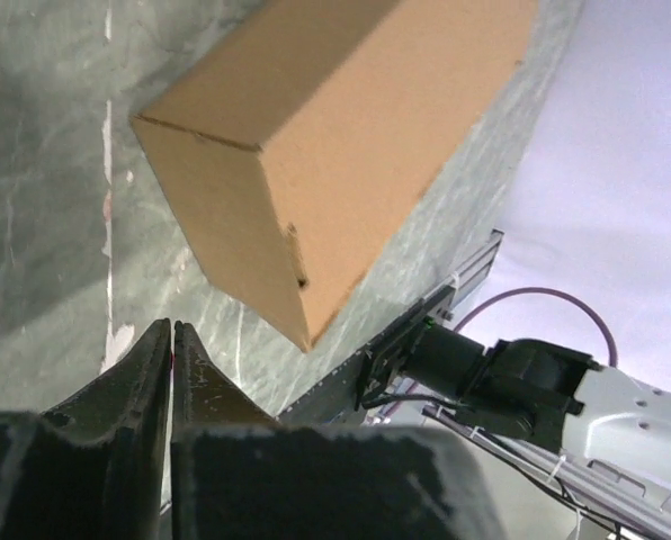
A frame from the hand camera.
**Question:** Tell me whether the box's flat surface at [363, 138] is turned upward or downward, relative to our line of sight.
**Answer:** down

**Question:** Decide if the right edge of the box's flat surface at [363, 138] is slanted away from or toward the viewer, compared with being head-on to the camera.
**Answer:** away

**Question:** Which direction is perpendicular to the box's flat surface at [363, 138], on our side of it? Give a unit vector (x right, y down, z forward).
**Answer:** (0.84, 0.38, -0.40)

